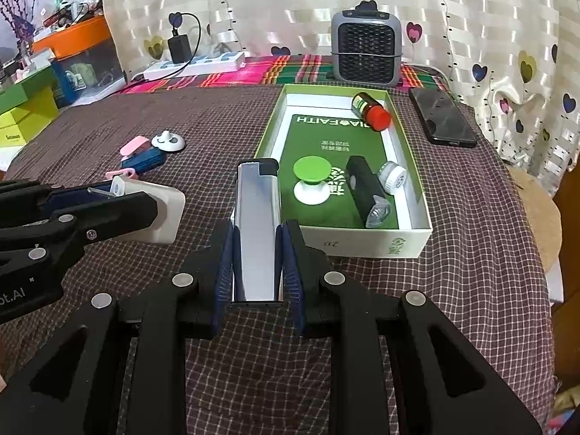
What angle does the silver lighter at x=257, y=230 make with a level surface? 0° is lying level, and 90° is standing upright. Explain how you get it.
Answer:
Ends: lower x=256, y=303; upper x=257, y=158
Axis, upper to lower (right, down, forward): [0.07, 0.84, -0.53]
Up: [-0.04, -0.64, -0.76]
Result: 8 degrees
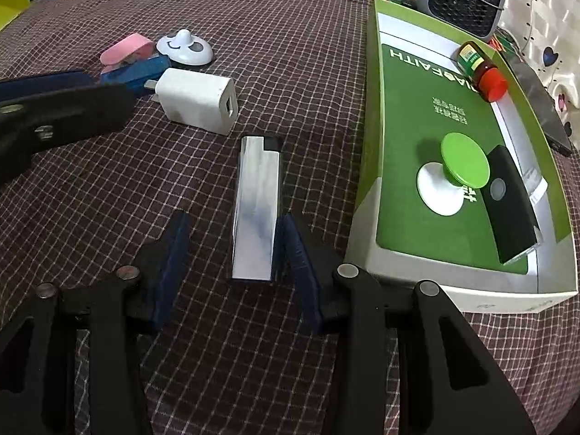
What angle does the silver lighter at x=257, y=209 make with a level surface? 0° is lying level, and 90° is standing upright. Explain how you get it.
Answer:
Ends: lower x=255, y=281; upper x=259, y=136
Axis, upper to lower (right, down, forward): [0.03, 0.92, -0.38]
Up: [0.12, -0.42, -0.90]
Result: 2 degrees
